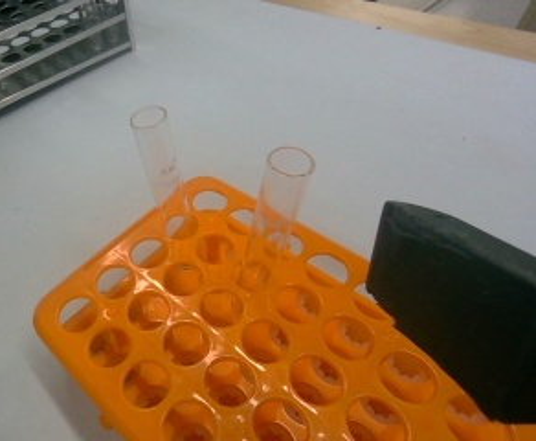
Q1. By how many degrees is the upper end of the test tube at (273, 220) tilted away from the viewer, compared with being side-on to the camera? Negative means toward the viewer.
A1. -55

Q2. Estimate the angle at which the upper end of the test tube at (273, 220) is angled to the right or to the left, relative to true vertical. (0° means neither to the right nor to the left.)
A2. 5° to the right

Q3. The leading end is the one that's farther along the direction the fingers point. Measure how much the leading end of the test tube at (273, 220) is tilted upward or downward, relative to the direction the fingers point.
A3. 53° downward

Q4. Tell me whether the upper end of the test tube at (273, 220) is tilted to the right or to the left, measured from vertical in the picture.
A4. to the right

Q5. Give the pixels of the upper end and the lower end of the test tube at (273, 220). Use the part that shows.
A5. (297, 147) and (250, 290)

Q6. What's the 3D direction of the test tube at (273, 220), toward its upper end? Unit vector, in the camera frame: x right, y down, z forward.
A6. (0.17, -0.58, -0.80)

